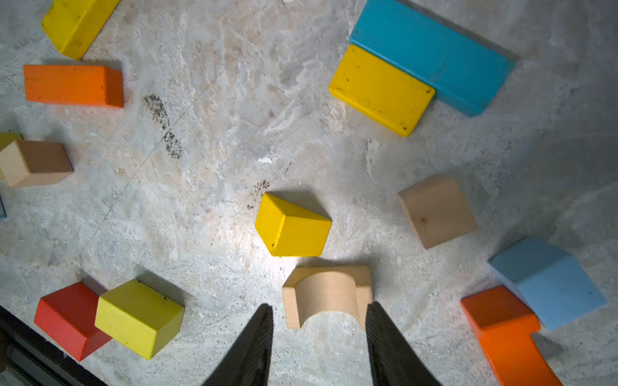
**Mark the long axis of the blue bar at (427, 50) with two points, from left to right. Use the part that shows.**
(360, 11) and (499, 93)

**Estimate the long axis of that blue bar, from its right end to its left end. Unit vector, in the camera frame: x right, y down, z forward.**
(-0.84, -0.54, 0.09)

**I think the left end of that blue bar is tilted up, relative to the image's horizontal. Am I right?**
Yes.

